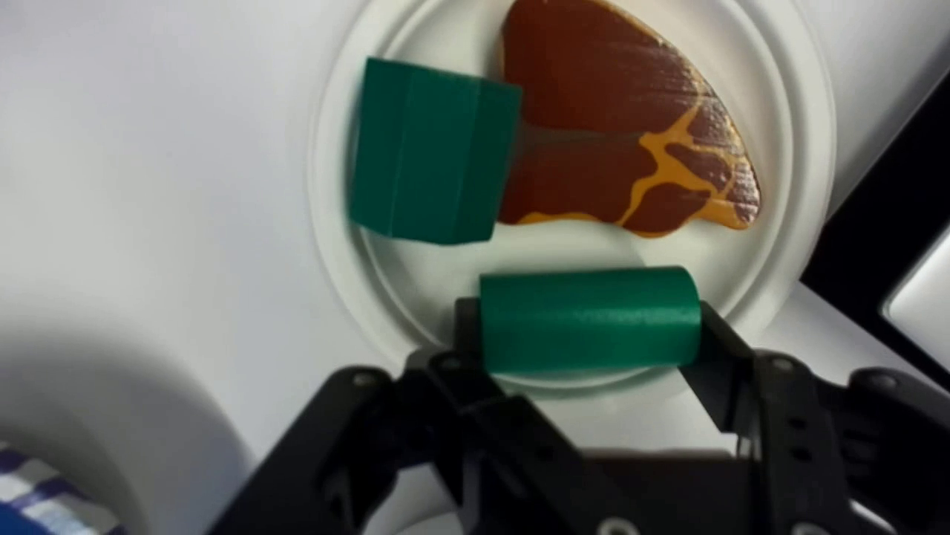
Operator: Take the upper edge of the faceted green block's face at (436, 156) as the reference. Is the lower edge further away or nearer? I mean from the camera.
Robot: Further away
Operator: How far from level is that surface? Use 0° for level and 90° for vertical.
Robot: 6°
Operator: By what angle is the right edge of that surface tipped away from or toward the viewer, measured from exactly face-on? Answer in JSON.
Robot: {"direction": "away", "degrees": 4}
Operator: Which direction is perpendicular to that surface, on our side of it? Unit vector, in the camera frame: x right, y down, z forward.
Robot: x=0.13, y=0.35, z=-0.93
